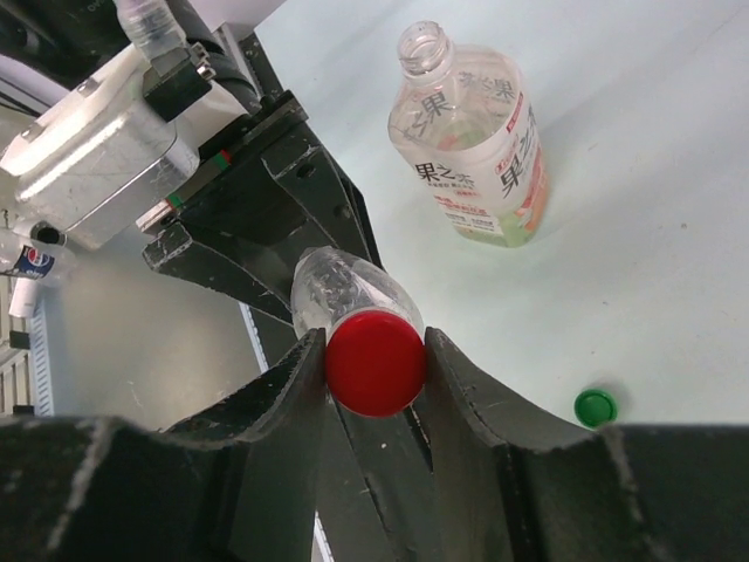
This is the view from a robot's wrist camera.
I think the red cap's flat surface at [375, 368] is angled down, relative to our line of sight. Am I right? Yes.
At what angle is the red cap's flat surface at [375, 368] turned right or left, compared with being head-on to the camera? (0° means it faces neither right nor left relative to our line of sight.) Right by 5 deg.
